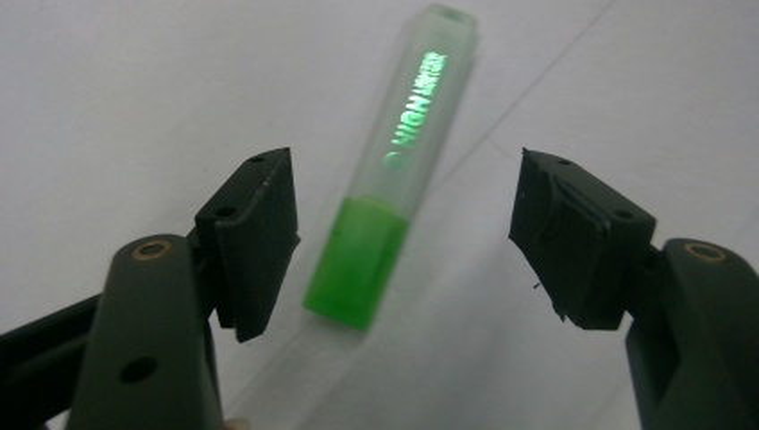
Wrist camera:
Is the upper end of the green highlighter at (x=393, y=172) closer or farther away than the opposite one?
Farther away.
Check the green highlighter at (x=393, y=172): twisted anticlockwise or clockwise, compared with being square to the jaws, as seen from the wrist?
Clockwise.
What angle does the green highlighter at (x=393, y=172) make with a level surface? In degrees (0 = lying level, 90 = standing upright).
1 deg.
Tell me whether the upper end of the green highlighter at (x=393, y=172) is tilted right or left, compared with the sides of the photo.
Right.
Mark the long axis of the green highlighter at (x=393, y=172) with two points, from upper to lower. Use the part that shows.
(x=460, y=11) and (x=333, y=318)
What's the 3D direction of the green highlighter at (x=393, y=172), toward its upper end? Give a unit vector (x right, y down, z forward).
(0.38, -0.91, 0.16)
